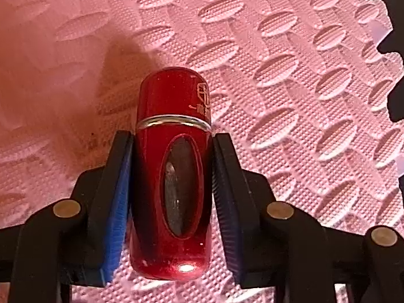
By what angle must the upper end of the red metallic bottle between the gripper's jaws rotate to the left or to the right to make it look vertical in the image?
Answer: 0 degrees
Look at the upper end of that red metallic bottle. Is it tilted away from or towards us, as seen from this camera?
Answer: away
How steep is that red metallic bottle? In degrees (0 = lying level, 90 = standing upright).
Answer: 5 degrees
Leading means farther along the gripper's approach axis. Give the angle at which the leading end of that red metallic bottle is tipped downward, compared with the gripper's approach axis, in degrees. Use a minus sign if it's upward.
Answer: -42
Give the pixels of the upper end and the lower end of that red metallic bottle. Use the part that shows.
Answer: <170, 67> and <169, 280>
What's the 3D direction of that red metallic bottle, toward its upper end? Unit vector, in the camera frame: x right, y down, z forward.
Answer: x=-0.03, y=-0.96, z=0.28
